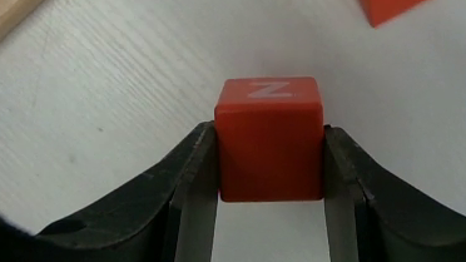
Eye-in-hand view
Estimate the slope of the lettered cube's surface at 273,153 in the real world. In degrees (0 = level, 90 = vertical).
4°
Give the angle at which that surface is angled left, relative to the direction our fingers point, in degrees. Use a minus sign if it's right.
1
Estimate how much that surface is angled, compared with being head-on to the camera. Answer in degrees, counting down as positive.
24
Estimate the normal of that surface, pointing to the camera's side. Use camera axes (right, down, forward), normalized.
(-0.10, 0.36, -0.93)
